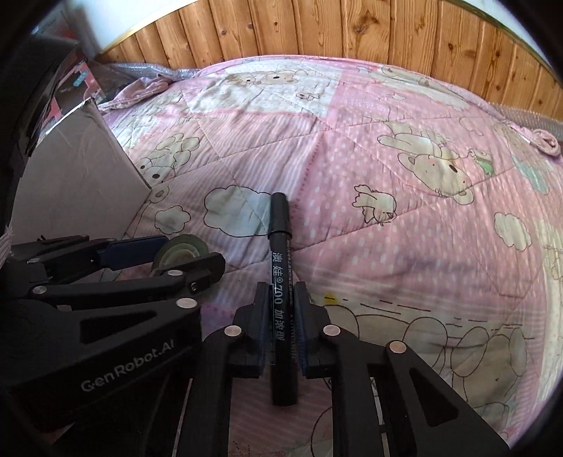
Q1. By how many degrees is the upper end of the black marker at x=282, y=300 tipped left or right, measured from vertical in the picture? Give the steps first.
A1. Ends: upper x=278, y=192; lower x=285, y=406
Result: left by 2°

